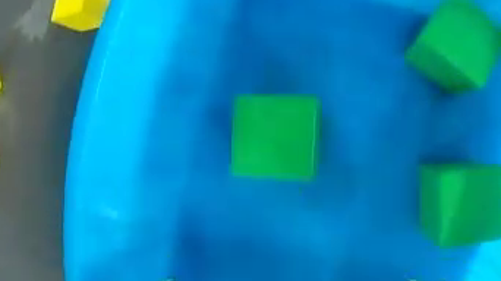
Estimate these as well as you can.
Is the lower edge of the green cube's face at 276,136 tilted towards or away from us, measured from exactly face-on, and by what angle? 2° away.
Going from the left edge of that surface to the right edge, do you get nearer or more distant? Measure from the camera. Nearer.
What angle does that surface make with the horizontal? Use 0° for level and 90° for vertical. 2°.
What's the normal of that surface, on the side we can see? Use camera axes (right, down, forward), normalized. (-0.28, 0.05, -0.96)
